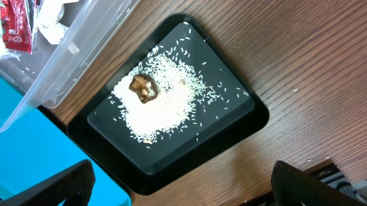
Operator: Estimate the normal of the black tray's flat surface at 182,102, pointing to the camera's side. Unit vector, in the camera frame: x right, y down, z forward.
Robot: [-0.13, 0.40, -0.91]
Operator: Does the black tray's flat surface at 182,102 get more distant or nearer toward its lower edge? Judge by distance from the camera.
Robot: More distant.
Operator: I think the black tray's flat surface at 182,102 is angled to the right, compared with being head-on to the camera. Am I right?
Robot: No.
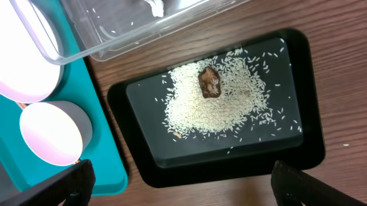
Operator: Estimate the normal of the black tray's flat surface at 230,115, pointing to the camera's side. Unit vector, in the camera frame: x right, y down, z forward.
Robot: [-0.20, 0.32, -0.93]
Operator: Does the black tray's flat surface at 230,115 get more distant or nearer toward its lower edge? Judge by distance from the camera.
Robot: More distant.
